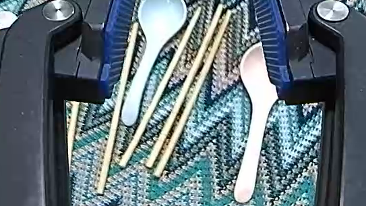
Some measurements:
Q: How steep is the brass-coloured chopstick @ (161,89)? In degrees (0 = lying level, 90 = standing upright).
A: 1°.
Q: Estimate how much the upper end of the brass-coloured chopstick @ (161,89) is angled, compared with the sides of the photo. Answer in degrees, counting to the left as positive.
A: -26
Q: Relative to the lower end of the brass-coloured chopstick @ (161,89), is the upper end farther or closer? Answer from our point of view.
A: Farther.
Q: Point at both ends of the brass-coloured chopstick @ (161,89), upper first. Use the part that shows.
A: (199,8) and (120,167)
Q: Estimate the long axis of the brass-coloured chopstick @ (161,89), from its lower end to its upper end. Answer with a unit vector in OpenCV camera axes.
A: (0.35, -0.85, 0.40)
